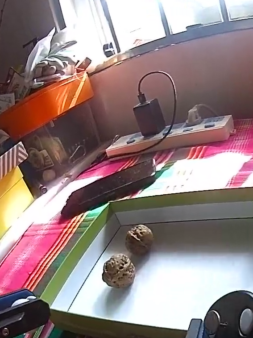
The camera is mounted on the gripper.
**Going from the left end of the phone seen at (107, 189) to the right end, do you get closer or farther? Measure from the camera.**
closer

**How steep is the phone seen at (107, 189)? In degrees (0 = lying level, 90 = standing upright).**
1°

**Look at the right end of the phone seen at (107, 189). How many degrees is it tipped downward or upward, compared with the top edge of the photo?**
upward by 24°

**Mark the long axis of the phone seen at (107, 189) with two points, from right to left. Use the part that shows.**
(156, 169) and (59, 211)

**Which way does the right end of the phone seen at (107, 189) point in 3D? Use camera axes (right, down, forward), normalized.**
[0.92, -0.35, -0.18]

